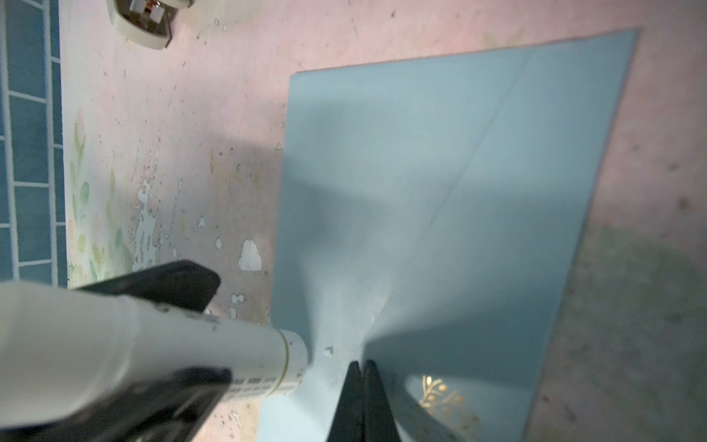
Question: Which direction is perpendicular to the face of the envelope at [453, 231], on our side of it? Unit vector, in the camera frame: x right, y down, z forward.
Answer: x=-0.56, y=0.02, z=-0.83

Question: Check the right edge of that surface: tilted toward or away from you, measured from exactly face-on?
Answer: Toward

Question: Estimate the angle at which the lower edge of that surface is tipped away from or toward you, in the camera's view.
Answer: Away by 3 degrees

